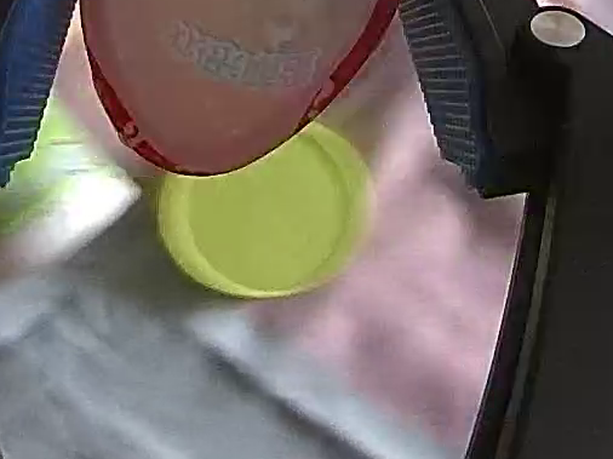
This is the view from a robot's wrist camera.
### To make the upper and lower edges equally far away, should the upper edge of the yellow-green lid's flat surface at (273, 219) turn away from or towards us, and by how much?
turn it away from us by 6°

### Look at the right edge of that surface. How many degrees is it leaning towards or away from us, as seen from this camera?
away from us by 11°

